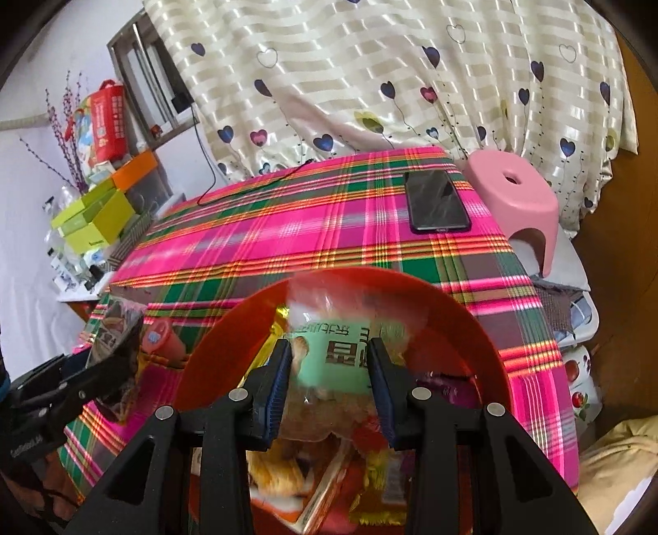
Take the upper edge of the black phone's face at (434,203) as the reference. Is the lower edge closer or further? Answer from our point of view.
closer

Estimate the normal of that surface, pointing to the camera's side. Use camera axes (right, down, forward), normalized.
(-0.27, -0.70, -0.66)

